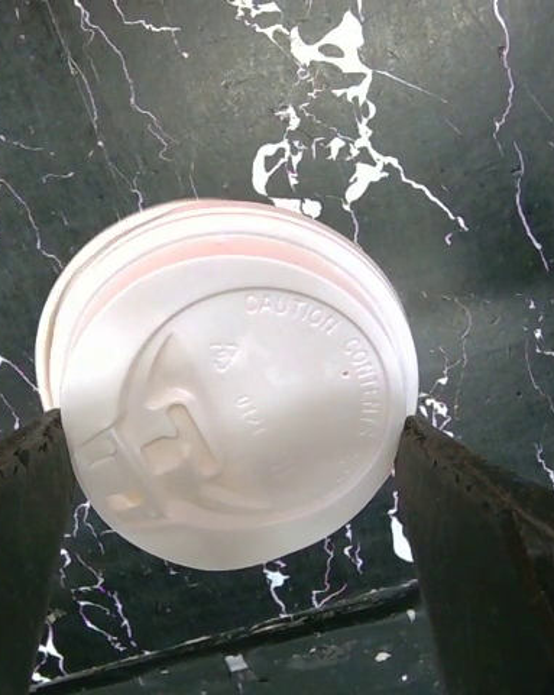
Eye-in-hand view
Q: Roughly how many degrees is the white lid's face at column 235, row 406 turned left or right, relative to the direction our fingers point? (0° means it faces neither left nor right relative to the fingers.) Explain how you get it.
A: Normal (right, down, forward): (0.19, 0.36, -0.91)
Fingers: (-0.03, -0.76, 0.65)
Result: right by 9°
